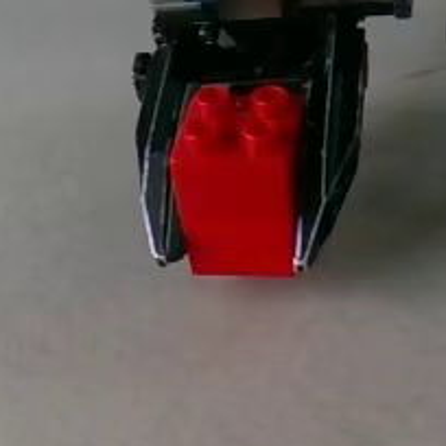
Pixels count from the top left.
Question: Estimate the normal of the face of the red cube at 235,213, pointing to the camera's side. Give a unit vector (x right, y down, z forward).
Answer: (-0.19, 0.52, -0.83)

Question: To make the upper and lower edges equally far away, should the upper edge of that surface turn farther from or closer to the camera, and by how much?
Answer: turn it farther from the camera by 31°

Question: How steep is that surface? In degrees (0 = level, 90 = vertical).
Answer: 90°

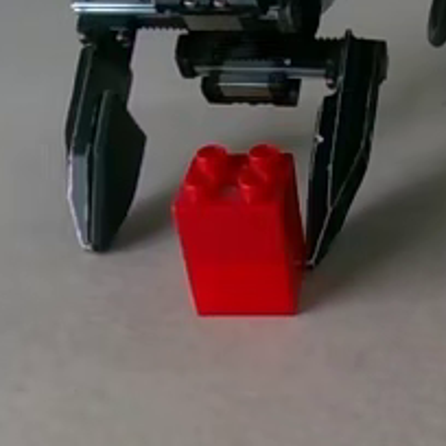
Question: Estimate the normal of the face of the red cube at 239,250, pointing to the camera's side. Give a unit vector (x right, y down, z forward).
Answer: (-0.15, 0.51, -0.85)

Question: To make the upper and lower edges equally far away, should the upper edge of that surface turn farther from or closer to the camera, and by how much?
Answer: turn it farther from the camera by 32°

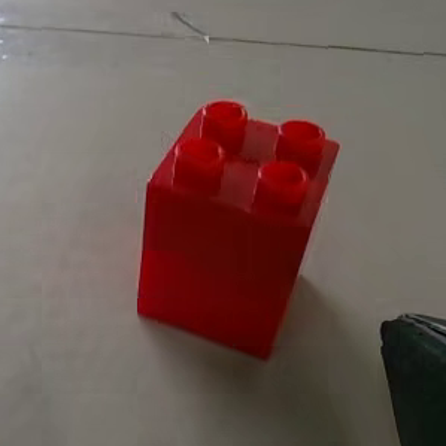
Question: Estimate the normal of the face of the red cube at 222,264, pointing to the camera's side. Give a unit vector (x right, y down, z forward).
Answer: (-0.26, 0.52, -0.81)

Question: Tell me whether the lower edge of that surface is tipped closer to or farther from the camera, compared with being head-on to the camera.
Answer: farther from the camera

